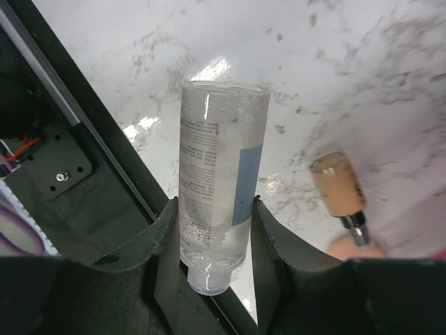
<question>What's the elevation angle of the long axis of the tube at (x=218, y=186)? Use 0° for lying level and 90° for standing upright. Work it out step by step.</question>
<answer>Ends: lower (x=210, y=295); upper (x=227, y=82)
Axis, upper to lower (right, down, forward): (-0.08, 0.91, 0.41)
Up: (-0.08, 0.18, -0.98)
Result: 13°</answer>
